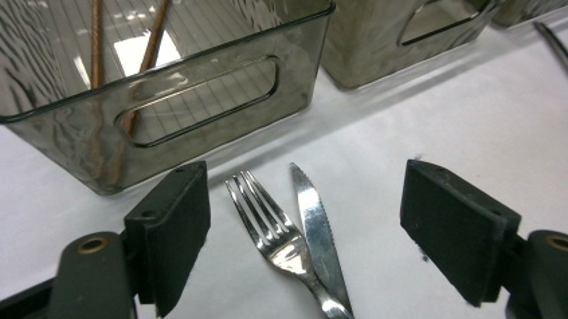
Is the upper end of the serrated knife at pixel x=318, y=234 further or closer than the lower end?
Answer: Further.
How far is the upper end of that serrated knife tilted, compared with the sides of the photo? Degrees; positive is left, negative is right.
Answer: 18
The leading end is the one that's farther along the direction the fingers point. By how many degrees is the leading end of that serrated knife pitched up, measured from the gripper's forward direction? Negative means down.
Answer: 43
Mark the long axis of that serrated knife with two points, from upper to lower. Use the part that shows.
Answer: x=295, y=162 and x=344, y=315
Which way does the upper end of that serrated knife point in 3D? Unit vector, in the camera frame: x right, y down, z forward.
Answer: [-0.25, -0.84, 0.47]
